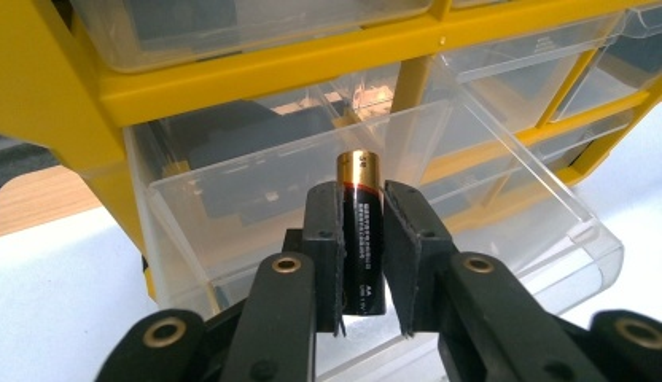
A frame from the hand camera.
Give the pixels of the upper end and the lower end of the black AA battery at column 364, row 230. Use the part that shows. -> column 361, row 150 and column 366, row 314
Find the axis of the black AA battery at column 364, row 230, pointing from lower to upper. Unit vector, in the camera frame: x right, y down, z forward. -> [-0.02, -0.98, 0.18]
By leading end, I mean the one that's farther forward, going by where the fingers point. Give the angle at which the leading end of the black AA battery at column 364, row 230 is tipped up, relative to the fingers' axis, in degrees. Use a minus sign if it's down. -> 62
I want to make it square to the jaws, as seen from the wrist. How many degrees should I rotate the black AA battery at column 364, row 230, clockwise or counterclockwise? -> Turn it clockwise by 1 degree
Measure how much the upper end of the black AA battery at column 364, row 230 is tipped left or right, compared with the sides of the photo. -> Left by 2 degrees
